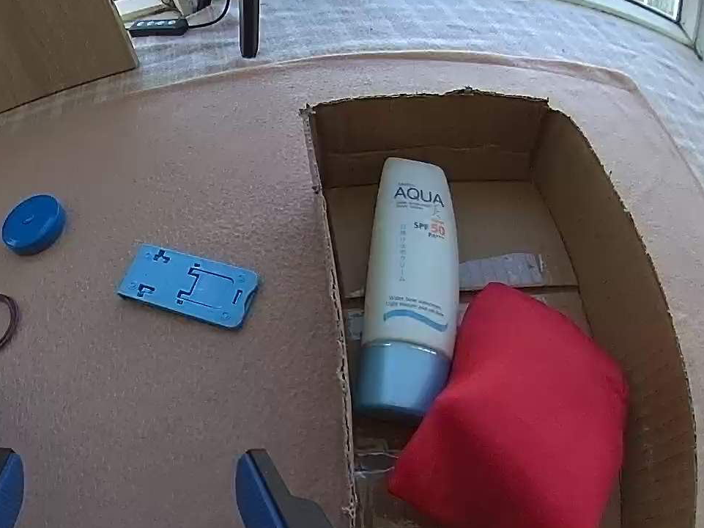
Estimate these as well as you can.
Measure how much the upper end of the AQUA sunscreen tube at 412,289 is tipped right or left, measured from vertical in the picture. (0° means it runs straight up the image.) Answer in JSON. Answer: {"direction": "right", "degrees": 2}
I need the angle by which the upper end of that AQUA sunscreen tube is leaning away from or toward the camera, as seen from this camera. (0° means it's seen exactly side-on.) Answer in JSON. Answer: {"direction": "away", "degrees": 32}
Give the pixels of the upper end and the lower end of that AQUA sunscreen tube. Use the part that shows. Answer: 410,158 and 400,420
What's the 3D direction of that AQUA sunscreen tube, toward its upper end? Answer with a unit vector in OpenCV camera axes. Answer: (0.10, -0.85, 0.52)
